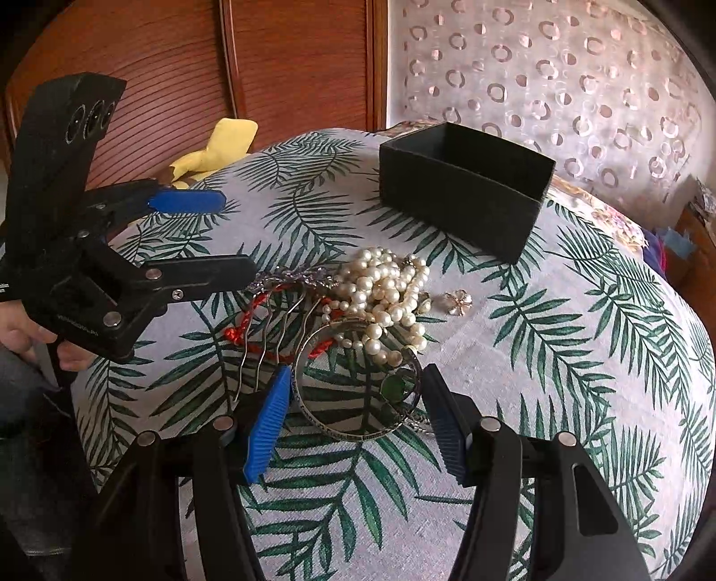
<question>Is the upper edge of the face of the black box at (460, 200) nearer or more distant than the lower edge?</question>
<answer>Nearer</answer>
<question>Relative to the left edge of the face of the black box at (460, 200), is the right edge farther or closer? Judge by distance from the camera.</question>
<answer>Closer</answer>
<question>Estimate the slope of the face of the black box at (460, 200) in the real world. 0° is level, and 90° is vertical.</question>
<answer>90 degrees</answer>
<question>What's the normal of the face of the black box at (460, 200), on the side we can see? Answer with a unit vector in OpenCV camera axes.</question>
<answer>x=-0.64, y=0.60, z=-0.48</answer>
